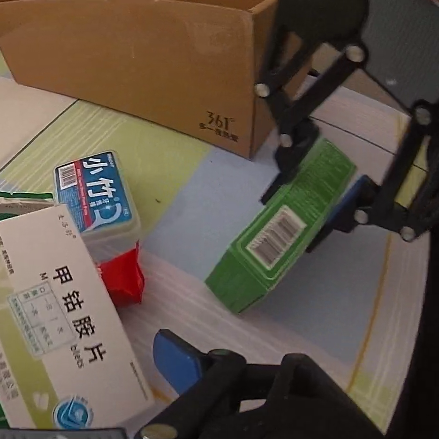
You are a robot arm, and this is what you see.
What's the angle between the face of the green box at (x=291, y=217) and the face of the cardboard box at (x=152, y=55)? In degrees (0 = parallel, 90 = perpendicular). 78 degrees
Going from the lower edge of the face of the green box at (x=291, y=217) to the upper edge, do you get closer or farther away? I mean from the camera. farther away
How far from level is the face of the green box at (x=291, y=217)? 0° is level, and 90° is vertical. 15 degrees
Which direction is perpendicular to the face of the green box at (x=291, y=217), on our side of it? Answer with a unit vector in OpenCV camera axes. (-0.01, -0.42, -0.91)
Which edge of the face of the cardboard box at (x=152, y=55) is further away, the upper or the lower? lower
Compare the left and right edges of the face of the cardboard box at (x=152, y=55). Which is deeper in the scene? left
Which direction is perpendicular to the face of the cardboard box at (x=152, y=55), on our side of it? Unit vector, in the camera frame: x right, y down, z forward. (-0.51, 0.67, -0.54)
